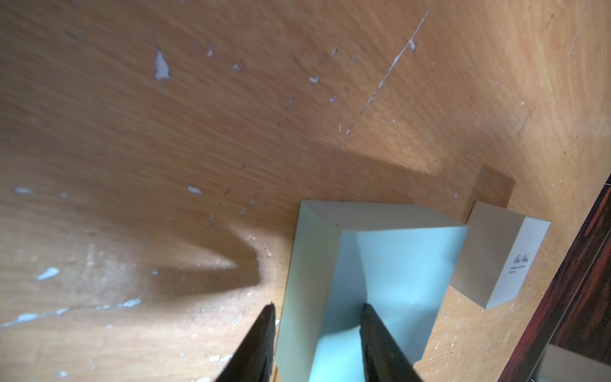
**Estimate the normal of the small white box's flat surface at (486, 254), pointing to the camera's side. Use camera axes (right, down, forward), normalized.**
x=-0.83, y=-0.09, z=-0.55

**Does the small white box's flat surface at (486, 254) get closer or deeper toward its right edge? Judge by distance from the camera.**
closer

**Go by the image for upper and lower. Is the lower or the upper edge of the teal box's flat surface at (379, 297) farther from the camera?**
the lower edge

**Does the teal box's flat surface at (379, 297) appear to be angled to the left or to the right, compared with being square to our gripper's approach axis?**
to the right

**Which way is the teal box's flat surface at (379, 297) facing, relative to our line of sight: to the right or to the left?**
to the right

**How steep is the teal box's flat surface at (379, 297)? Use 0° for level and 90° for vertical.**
2 deg

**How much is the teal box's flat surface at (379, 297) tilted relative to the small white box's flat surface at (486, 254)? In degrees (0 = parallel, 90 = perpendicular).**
85 deg

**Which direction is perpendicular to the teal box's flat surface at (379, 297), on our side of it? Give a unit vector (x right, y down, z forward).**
x=0.44, y=0.27, z=-0.86

